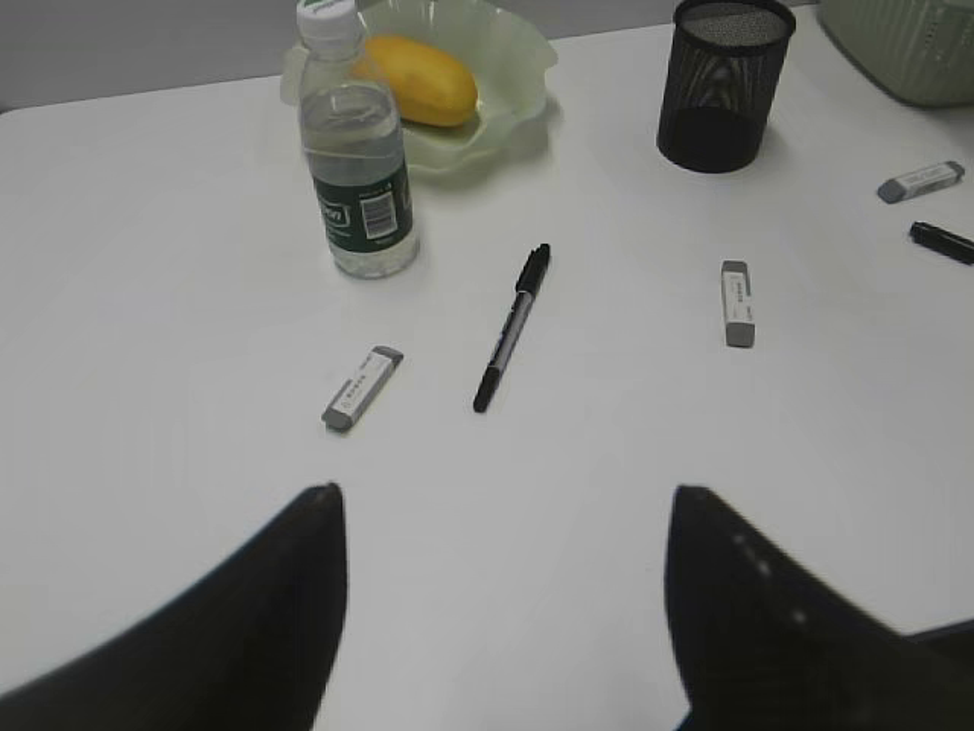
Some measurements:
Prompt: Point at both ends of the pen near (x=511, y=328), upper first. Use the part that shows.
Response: (x=545, y=243) and (x=478, y=412)

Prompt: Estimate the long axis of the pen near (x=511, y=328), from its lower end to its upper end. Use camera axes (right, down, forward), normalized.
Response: x=0.31, y=-0.76, z=0.57

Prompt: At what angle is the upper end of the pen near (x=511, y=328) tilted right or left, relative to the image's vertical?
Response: Right by 21 degrees

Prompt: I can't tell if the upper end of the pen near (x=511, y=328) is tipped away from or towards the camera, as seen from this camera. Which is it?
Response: Away from the camera

